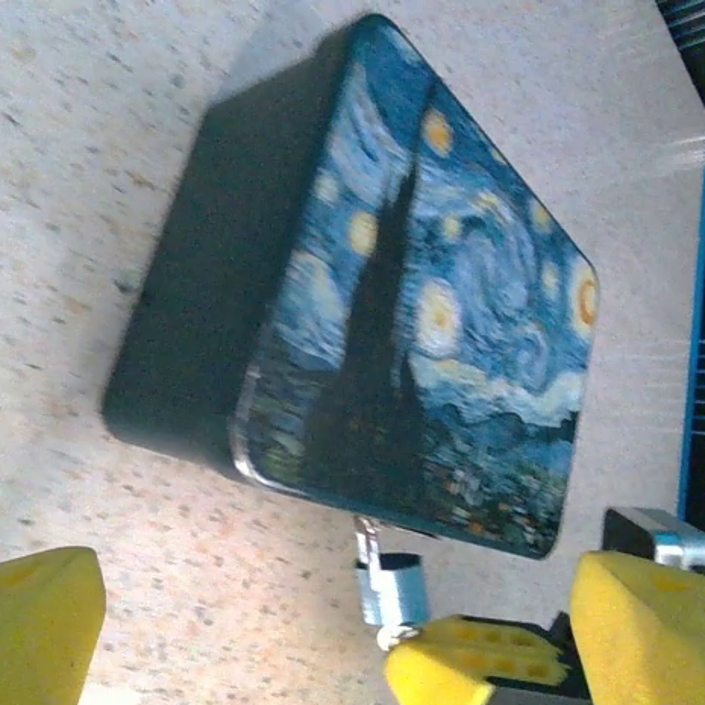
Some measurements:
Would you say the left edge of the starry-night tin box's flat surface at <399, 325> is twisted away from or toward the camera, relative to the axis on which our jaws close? Toward.
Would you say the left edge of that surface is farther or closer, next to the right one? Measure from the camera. Closer.
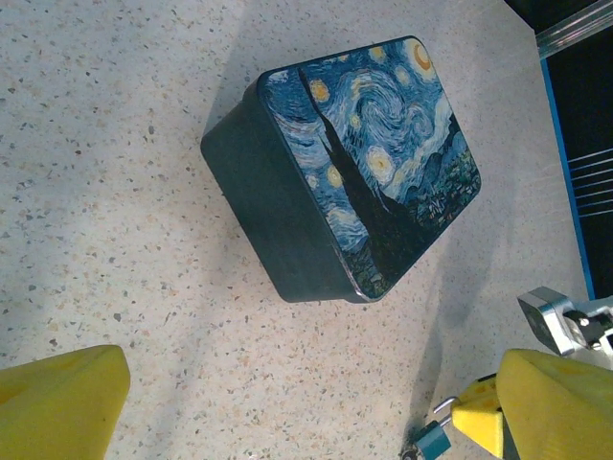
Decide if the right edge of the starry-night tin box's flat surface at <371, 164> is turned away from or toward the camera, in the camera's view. Away.
